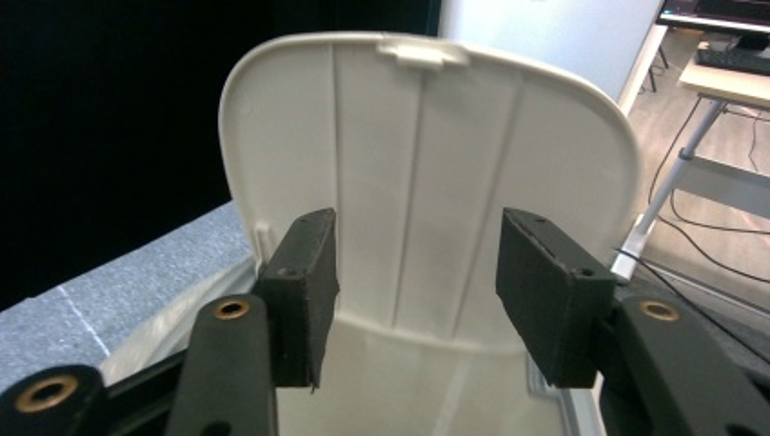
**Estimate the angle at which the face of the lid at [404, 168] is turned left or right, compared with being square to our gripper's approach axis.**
Left by 16°

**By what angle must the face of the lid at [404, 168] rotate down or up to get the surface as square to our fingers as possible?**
Turn it up by 20°

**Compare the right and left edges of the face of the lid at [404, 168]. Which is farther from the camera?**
Left

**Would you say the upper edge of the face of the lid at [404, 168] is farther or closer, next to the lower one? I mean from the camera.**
Closer

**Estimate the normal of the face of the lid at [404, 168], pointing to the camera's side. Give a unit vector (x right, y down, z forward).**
(-0.26, 0.59, -0.76)

